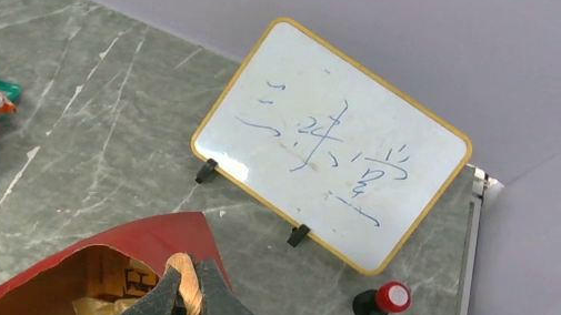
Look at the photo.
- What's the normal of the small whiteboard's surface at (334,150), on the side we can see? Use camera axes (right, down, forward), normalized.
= (0.02, -0.07, -1.00)
